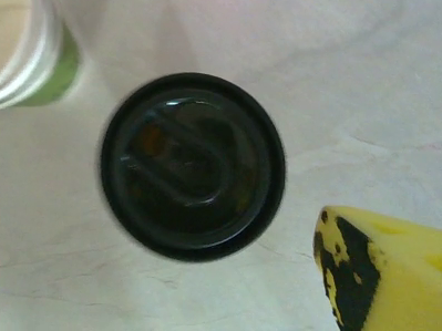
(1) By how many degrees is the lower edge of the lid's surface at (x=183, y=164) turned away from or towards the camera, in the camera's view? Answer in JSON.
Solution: {"direction": "away", "degrees": 3}
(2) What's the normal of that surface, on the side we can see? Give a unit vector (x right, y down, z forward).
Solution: x=0.05, y=0.06, z=-1.00
